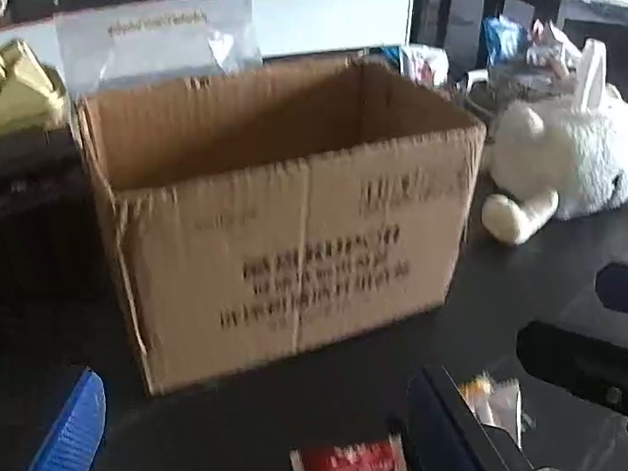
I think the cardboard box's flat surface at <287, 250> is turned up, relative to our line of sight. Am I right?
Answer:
No.
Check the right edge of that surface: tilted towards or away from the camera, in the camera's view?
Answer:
Away from the camera.
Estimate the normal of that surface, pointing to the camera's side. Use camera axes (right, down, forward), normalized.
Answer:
x=0.44, y=0.56, z=-0.70
